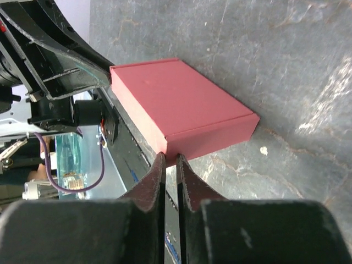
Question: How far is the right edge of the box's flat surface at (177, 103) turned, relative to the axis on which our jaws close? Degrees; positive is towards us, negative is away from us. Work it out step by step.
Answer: Normal (right, down, forward): [0.08, -0.78, -0.62]
Line between the fingertips: [1.00, -0.01, 0.01]
Result: -4

